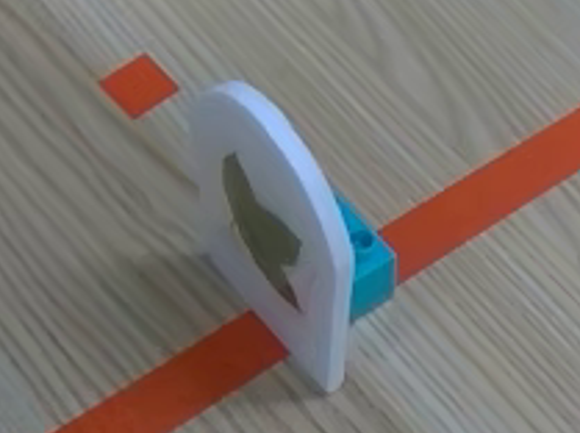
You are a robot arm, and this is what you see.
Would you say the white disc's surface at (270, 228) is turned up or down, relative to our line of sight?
down
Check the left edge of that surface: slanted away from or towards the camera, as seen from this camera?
away from the camera
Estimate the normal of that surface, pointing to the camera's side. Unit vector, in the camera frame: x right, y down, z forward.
[-0.81, 0.45, -0.36]
